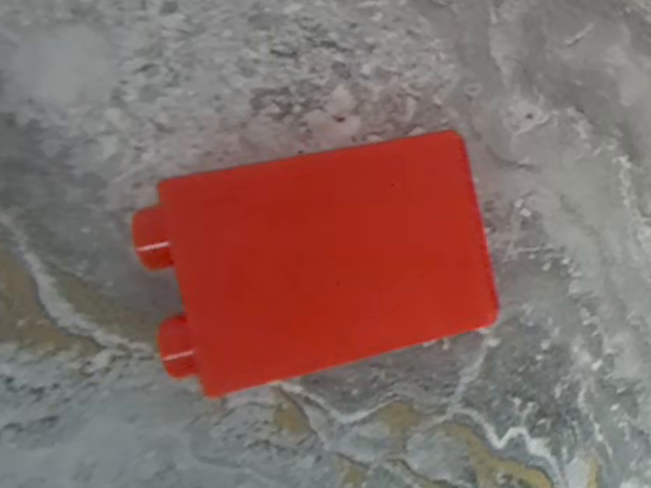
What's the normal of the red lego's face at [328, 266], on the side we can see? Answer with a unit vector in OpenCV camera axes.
(-0.19, 0.03, -0.98)

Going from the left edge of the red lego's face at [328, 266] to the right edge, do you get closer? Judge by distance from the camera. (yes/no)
Yes

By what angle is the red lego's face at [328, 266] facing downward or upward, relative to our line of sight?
3 degrees downward

